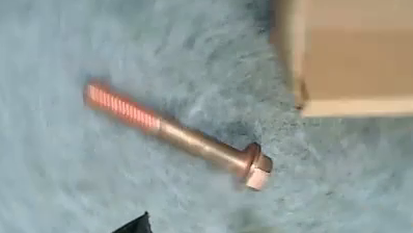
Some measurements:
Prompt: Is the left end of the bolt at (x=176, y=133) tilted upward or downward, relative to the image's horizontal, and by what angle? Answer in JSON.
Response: {"direction": "up", "degrees": 25}

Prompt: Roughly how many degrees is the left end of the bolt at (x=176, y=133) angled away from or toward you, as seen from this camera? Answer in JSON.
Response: {"direction": "toward", "degrees": 8}

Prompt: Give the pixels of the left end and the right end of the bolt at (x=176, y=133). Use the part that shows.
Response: (x=83, y=89) and (x=269, y=177)

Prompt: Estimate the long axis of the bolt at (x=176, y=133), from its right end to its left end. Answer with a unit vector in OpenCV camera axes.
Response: (-0.89, -0.43, -0.18)

